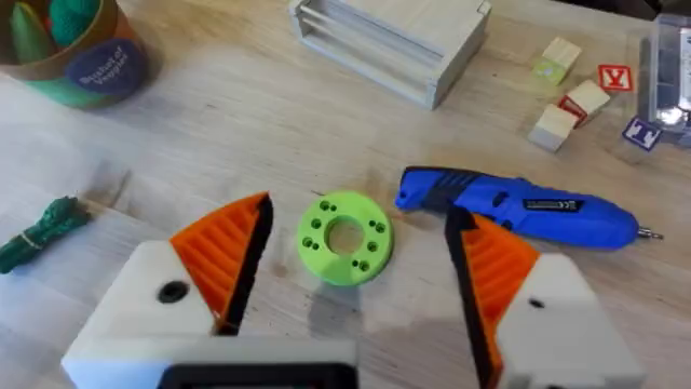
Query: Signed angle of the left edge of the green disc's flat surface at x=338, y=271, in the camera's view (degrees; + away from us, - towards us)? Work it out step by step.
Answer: Normal (right, down, forward): x=-0.10, y=-0.32, z=-0.94
Result: 7
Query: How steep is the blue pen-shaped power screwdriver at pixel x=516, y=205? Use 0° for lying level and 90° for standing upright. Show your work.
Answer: Ends: right x=661, y=242; left x=401, y=176
Axis, left to right (right, down, forward): x=0.93, y=0.26, z=-0.25
Up: x=-0.10, y=-0.34, z=-0.94
Result: 3 degrees
